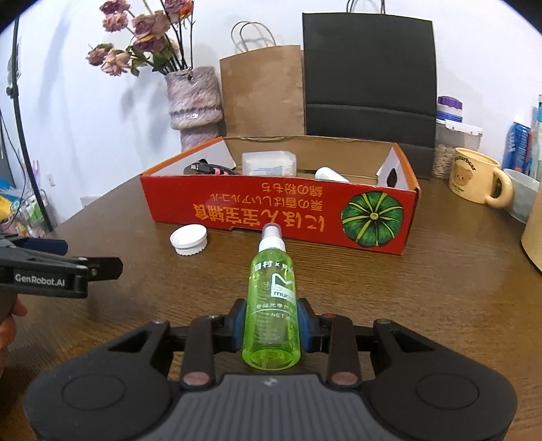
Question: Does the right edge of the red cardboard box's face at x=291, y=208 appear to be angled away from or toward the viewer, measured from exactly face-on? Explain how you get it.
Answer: Normal (right, down, forward): [-0.34, 0.51, -0.79]
Result: Toward the viewer

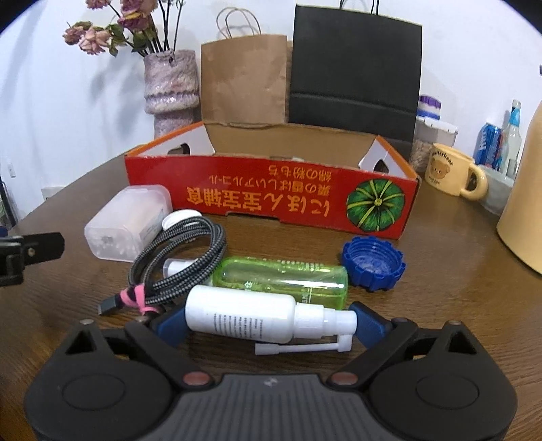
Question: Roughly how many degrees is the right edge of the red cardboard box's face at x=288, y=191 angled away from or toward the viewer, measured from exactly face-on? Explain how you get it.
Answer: Normal (right, down, forward): [-0.20, 0.53, -0.82]
Result: 9 deg toward the viewer

